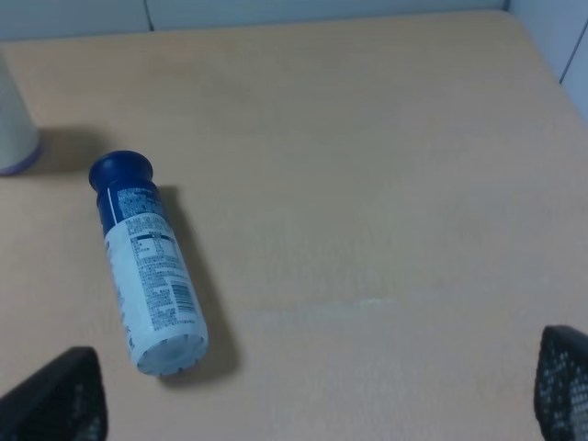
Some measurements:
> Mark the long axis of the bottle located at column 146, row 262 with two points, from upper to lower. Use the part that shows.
column 112, row 152 and column 179, row 371
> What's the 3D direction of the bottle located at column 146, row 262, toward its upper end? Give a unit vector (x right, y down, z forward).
(-0.38, -0.74, 0.56)
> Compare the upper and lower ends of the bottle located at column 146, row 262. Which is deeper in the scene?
the upper end
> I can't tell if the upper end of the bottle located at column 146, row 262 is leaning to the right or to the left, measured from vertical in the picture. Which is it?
to the left
